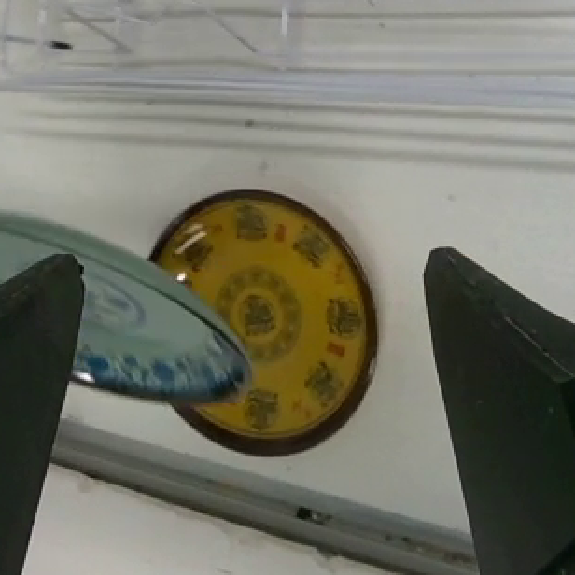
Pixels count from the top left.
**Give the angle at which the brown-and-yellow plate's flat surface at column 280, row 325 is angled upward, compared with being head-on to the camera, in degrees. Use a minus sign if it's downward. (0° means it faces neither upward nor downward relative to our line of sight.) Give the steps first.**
Normal (right, down, forward): [-0.41, 0.17, -0.89]
Result: -14

